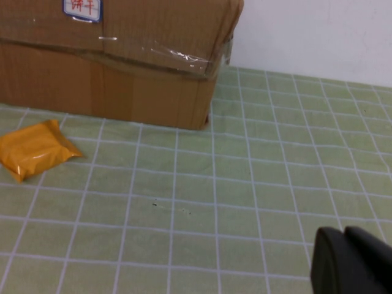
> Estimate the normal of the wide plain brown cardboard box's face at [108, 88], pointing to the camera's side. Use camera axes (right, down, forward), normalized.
(-0.03, 0.74, -0.67)
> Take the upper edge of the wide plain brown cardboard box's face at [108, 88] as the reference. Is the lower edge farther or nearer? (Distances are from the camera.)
farther
